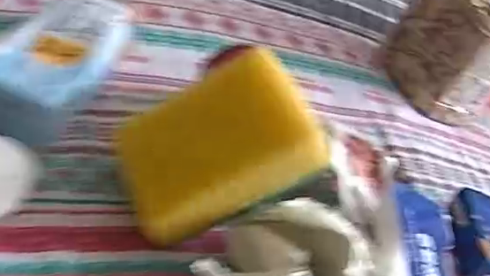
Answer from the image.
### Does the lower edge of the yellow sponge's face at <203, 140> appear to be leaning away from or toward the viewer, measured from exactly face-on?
Toward

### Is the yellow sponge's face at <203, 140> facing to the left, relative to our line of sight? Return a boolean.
True

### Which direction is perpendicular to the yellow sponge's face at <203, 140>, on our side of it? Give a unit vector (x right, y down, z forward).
[-0.28, -0.37, -0.88]

